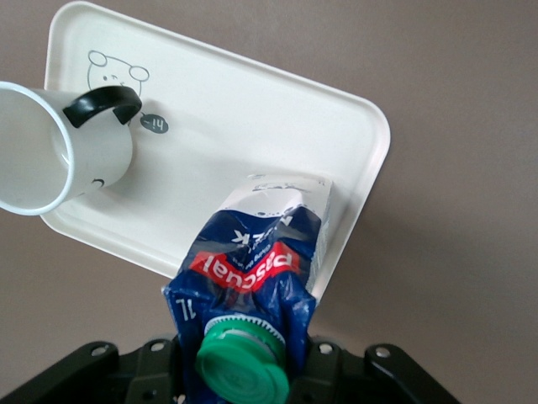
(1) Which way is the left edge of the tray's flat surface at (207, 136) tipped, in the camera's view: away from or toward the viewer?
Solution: away
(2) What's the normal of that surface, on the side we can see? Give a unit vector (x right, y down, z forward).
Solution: [-0.16, 0.28, -0.95]
